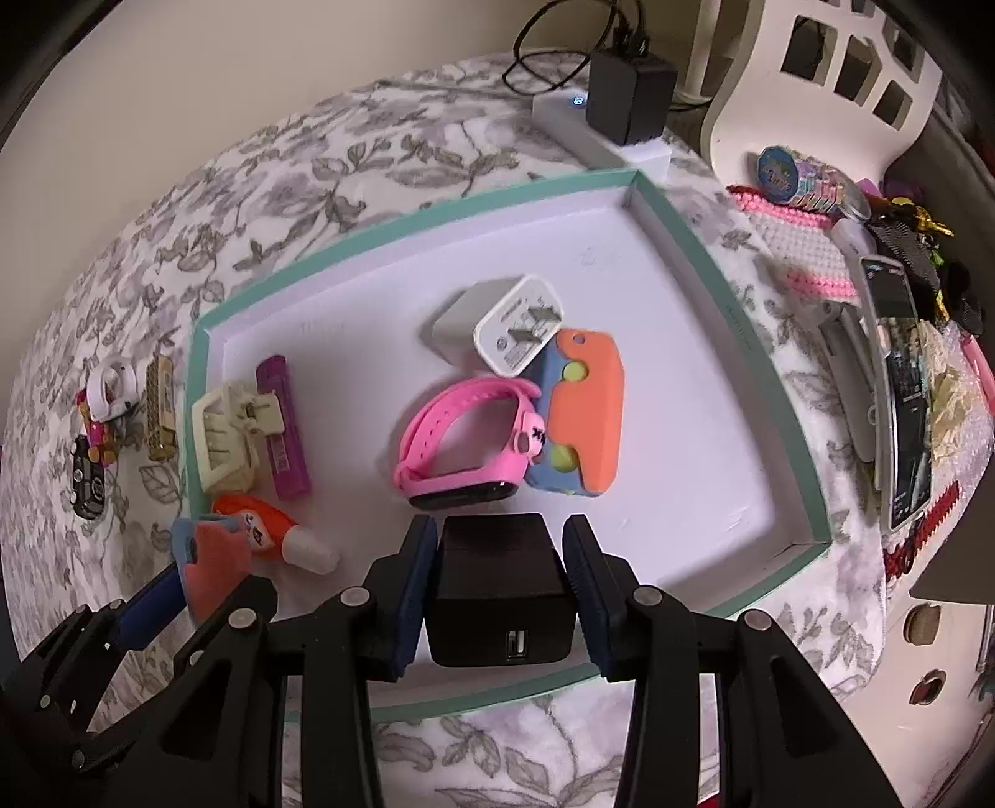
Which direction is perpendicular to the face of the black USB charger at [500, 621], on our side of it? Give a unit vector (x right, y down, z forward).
(0.03, 0.11, -0.99)
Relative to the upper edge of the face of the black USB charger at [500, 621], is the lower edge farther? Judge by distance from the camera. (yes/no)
Yes
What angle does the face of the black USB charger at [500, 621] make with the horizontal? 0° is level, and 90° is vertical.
26°
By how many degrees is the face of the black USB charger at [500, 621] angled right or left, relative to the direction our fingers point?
2° right
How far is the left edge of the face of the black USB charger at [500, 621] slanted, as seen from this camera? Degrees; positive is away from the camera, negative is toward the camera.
-3
